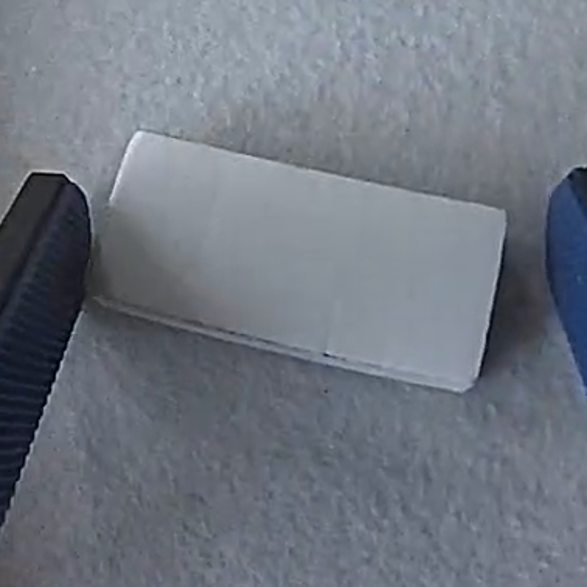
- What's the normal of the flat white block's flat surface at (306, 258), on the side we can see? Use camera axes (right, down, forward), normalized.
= x=-0.05, y=-0.16, z=-0.99
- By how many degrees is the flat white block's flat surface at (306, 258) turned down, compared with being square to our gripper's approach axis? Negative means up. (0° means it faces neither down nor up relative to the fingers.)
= -45
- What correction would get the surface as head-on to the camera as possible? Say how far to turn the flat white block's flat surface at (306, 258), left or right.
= Turn it right by 2°
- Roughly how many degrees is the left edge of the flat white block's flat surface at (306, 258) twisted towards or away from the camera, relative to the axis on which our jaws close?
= Away from the camera by 3°
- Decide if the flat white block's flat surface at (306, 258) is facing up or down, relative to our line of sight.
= Up
